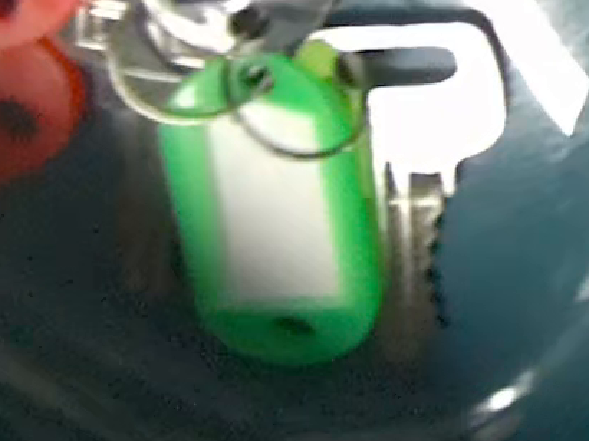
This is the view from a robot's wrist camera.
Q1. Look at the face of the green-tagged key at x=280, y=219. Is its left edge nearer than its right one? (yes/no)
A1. No.

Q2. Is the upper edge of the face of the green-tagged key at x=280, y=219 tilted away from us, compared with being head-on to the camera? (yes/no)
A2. No.

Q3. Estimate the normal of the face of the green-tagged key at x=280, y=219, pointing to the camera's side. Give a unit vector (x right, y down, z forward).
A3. (-0.37, 0.63, -0.69)

